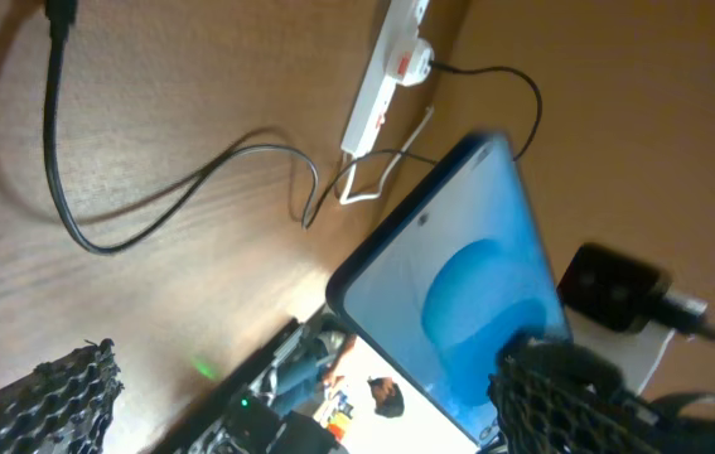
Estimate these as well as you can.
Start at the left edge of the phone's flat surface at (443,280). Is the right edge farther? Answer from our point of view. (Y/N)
Y
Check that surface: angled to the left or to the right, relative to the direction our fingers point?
To the right
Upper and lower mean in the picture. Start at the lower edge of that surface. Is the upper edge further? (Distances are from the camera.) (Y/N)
N
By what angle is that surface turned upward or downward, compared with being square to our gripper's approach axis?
3° upward
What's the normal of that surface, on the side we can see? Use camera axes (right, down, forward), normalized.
x=0.55, y=0.35, z=-0.76
